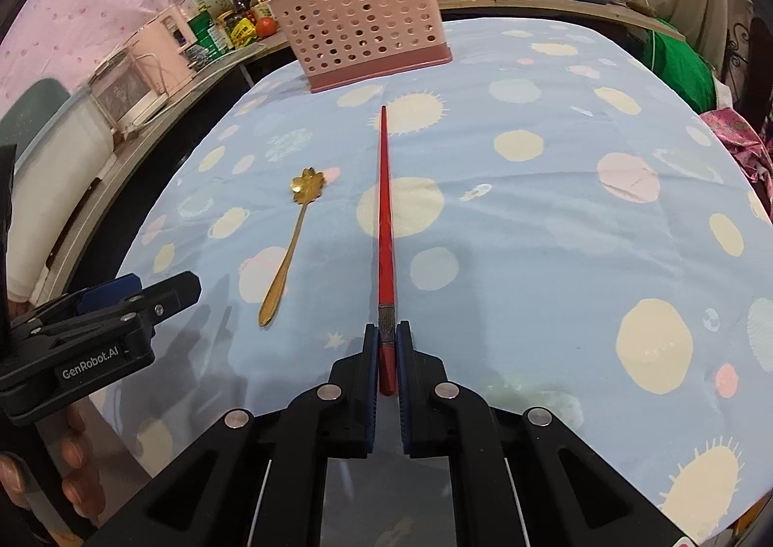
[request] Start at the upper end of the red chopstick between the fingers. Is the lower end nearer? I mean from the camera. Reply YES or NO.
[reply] YES
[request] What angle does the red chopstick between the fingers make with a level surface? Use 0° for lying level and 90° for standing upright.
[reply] 3 degrees
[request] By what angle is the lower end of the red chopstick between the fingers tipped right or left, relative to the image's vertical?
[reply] 1 degree right
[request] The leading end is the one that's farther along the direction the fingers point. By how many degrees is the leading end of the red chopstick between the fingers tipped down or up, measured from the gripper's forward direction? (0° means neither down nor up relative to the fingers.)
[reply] 37 degrees up
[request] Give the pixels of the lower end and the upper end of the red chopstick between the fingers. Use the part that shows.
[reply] (389,396) and (382,106)
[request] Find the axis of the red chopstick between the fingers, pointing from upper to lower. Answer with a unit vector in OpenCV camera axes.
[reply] x=0.02, y=0.82, z=-0.58
